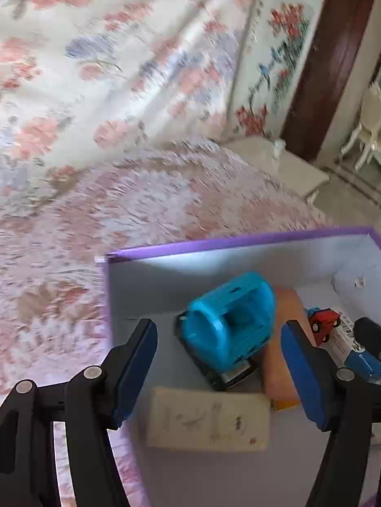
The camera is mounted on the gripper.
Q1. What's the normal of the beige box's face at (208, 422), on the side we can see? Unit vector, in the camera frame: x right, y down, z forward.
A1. [0.08, -0.61, -0.79]

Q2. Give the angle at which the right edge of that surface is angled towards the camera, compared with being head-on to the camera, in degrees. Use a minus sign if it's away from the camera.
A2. -8

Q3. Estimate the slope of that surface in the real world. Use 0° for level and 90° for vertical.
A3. 3 deg

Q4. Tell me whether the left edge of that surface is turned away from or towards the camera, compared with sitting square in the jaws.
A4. towards

